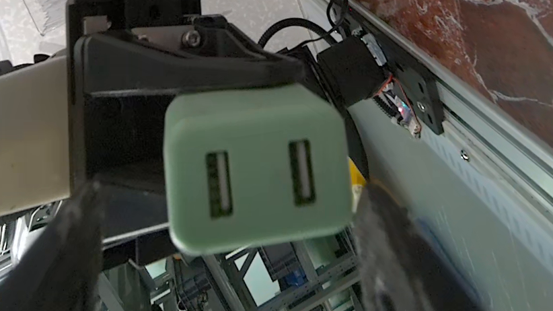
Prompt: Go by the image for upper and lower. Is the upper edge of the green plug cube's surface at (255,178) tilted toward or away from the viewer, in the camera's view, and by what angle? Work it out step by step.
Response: Normal (right, down, forward): (0.17, 0.29, -0.94)
Result: 19 deg toward the viewer.

